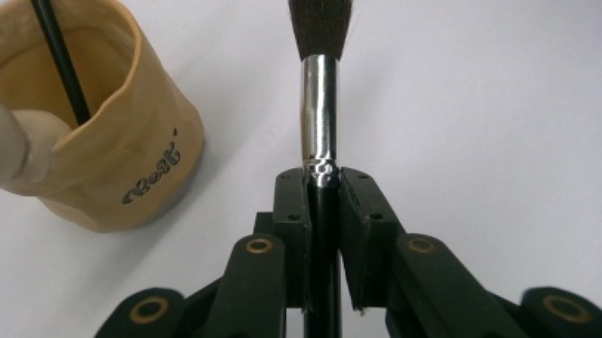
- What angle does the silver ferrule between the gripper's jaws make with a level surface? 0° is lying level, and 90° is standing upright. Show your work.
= Ends: lower (x=319, y=187); upper (x=319, y=55)
Axis, upper to lower (right, down, forward): [-0.01, 0.99, -0.15]
Up: [0.00, -0.33, -0.94]
Result: 10°.
